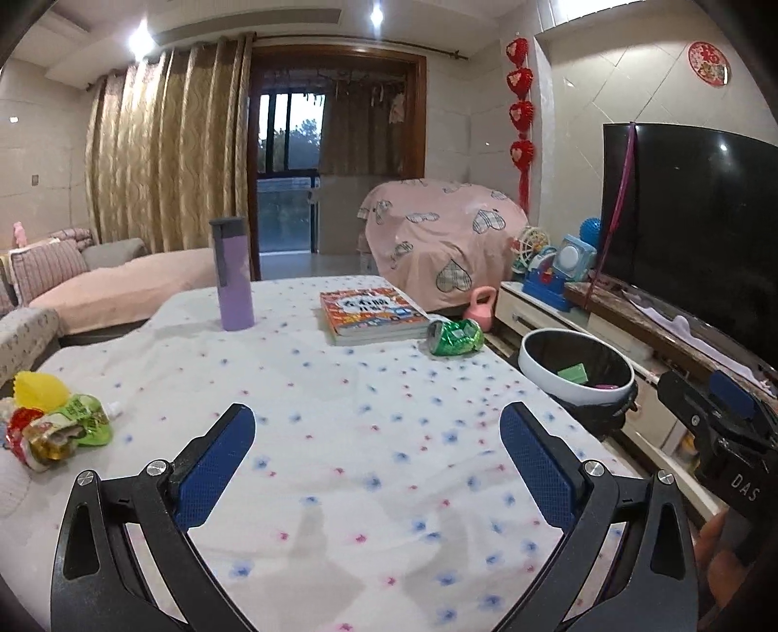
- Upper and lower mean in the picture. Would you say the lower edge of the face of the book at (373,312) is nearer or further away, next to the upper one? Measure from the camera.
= Nearer.
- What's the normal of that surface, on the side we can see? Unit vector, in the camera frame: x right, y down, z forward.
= x=0.09, y=-0.91, z=-0.40
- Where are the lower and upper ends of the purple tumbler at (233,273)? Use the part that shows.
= (239,330) and (230,217)
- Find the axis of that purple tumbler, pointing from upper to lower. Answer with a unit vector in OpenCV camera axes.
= x=-0.07, y=0.92, z=0.37
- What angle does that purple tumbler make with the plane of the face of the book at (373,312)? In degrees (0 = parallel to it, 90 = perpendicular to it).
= 88°.
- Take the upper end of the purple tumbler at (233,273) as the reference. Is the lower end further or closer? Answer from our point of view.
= Further.
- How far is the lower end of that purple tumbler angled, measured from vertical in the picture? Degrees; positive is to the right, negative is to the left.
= 5
